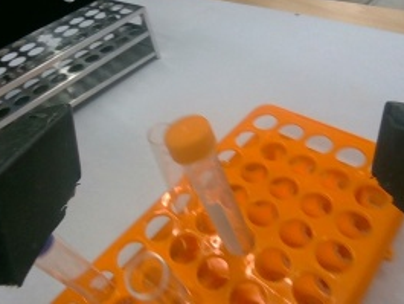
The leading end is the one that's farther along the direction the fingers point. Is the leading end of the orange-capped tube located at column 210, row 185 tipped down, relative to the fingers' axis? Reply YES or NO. YES
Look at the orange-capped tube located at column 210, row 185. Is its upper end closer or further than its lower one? closer
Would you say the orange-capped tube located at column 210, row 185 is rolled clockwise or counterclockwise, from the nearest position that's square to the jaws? counterclockwise
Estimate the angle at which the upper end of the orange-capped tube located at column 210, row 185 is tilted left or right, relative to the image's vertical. left by 27 degrees
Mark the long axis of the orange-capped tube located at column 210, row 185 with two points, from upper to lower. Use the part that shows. column 177, row 120 and column 246, row 254
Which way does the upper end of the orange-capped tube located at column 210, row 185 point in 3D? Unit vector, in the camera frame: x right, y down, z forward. (-0.34, -0.70, -0.63)
